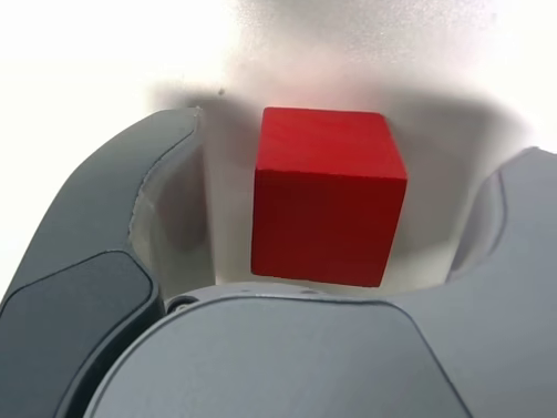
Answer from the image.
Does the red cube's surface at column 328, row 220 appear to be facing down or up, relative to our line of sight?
down
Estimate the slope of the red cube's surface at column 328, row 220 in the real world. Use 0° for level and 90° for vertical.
5 degrees
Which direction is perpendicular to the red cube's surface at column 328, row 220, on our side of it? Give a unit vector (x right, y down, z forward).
(0.00, 0.54, -0.84)
